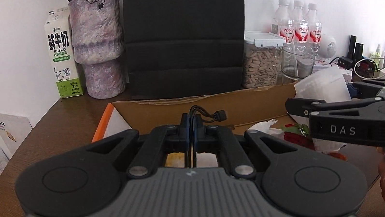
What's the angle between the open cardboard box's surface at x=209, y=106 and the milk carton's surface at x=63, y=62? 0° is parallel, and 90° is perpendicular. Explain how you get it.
Normal (right, down, forward): (0.16, 0.54, -0.82)
Other normal: (0.36, 0.47, -0.81)
Result: 12°
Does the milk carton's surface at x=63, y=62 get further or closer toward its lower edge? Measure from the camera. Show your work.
Normal (right, down, forward): (0.36, 0.47, -0.81)
Result: further
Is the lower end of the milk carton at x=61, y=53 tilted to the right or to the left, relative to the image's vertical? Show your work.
Ends: lower x=73, y=98; upper x=53, y=7
Result: to the right
